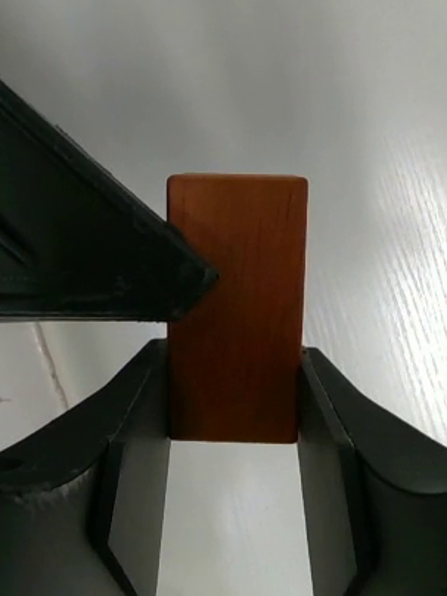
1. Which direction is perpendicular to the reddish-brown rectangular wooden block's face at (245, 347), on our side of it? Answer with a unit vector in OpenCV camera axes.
[-0.04, 0.26, -0.97]
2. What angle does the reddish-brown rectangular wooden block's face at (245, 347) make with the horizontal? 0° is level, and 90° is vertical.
11 deg
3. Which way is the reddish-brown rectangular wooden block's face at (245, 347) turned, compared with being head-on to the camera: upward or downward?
downward
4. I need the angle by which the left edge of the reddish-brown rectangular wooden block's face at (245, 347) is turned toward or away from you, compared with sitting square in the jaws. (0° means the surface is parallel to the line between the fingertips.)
1 deg away from me
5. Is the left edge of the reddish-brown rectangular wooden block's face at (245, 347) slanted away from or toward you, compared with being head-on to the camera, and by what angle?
0 deg
